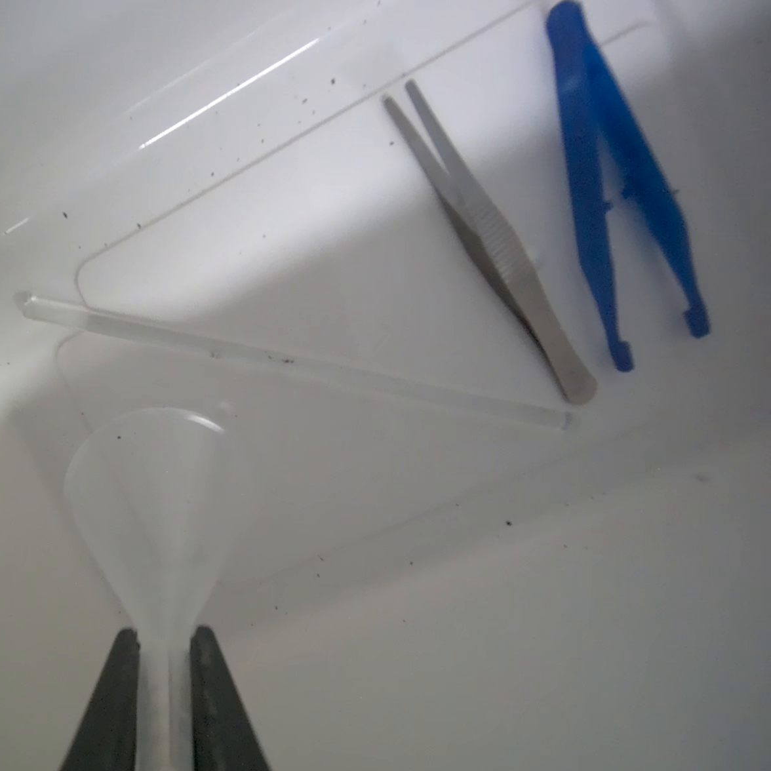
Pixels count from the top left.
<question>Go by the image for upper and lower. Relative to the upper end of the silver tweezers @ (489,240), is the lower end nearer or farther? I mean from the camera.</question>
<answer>farther</answer>
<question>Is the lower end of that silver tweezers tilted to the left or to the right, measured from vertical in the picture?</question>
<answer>right</answer>
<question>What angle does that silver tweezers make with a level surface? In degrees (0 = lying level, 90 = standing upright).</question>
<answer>1°</answer>
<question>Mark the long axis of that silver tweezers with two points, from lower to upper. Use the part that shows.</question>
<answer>(589,401) and (395,89)</answer>
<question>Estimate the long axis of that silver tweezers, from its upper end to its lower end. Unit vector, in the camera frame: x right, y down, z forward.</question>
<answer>x=0.51, y=0.75, z=0.41</answer>
